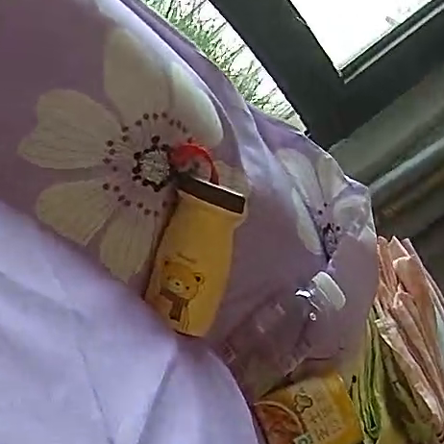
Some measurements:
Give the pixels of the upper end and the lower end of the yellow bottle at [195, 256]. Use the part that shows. [213, 182] and [174, 329]
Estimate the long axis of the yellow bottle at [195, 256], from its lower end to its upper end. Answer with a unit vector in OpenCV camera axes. x=0.31, y=-0.95, z=0.00
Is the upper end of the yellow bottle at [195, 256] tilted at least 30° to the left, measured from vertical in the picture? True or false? false
